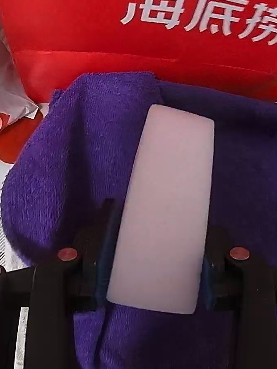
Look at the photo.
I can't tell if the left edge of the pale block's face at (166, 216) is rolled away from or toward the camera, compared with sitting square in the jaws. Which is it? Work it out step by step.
Normal (right, down, forward): (0.11, -0.29, -0.95)
Line between the fingertips: (1.00, 0.01, -0.04)
Result: toward

